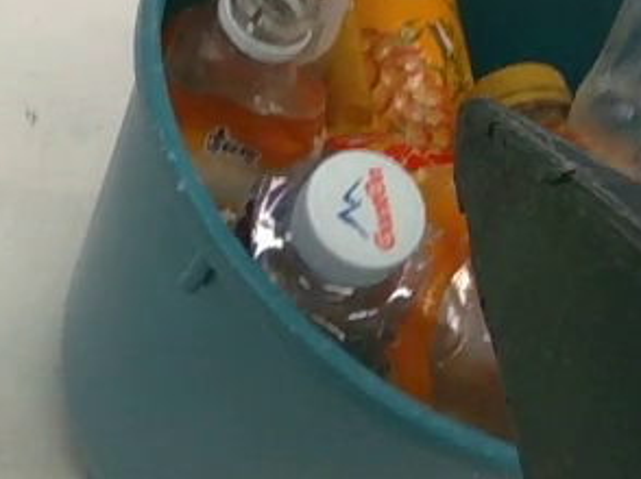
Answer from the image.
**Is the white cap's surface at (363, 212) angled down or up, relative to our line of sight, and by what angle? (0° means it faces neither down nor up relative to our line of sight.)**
22° up

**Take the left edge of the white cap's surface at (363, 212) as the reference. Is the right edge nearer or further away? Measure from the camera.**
further away

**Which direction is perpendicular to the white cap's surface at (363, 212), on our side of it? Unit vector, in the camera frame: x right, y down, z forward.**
x=0.29, y=-0.32, z=-0.90

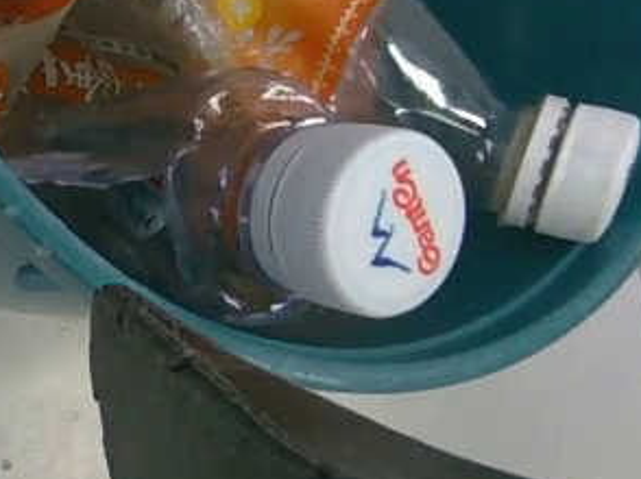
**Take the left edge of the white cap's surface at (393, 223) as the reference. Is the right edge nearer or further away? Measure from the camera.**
further away

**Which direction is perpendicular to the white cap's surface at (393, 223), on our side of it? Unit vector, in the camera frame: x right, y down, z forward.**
x=0.67, y=0.16, z=-0.72

